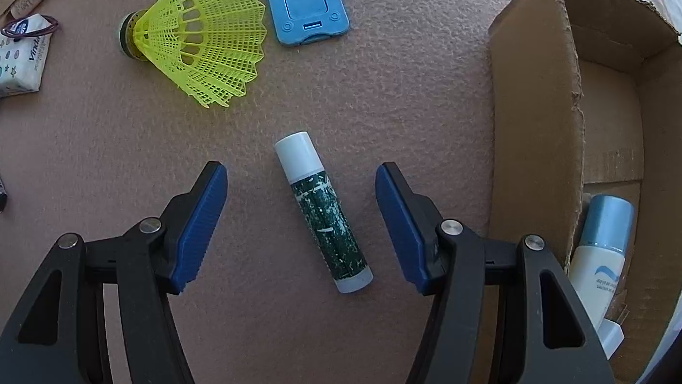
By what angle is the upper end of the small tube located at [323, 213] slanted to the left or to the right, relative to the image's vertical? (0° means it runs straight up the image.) left by 24°
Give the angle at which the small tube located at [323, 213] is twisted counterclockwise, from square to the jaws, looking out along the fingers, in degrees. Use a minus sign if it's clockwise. 27
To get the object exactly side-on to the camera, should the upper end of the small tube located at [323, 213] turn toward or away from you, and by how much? turn it away from me by 5°
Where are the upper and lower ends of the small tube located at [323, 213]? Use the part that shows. [290, 135] and [357, 289]
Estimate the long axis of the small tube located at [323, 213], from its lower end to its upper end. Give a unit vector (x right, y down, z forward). x=-0.40, y=-0.91, z=-0.03
